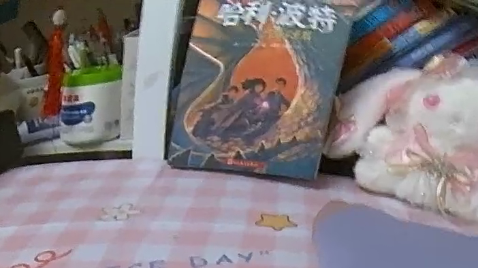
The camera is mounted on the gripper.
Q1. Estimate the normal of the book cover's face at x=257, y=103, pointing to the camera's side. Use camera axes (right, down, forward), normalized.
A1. x=-0.34, y=-0.05, z=-0.94

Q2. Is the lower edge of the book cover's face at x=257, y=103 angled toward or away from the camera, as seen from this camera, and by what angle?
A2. 7 deg toward

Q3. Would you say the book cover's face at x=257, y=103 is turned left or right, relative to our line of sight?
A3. left

